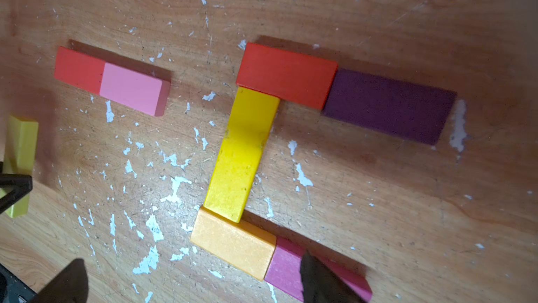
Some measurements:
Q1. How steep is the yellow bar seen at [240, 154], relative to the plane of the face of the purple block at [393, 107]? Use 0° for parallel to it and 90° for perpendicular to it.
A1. 2 degrees.

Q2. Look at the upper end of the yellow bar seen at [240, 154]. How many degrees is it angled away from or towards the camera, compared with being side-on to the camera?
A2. Towards the camera by 11 degrees.

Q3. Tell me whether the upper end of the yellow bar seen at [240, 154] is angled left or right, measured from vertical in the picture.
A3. Right.

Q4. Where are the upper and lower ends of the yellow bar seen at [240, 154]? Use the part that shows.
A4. [258, 91] and [221, 216]

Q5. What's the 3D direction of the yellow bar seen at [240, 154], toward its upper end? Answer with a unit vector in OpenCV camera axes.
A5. [0.31, -0.94, -0.13]

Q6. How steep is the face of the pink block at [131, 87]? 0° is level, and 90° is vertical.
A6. 1 degree.

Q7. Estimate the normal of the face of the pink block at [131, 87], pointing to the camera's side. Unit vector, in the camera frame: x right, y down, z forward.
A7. [-0.07, 0.14, -0.99]

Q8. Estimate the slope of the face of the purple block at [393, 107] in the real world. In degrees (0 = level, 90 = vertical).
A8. 2 degrees.

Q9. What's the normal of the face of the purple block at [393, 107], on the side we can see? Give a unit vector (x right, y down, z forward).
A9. [-0.06, 0.15, -0.99]

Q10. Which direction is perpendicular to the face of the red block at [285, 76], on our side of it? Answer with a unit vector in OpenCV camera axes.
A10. [-0.06, 0.12, -0.99]

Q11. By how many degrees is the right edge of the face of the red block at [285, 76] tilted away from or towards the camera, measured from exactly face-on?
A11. 0 degrees.

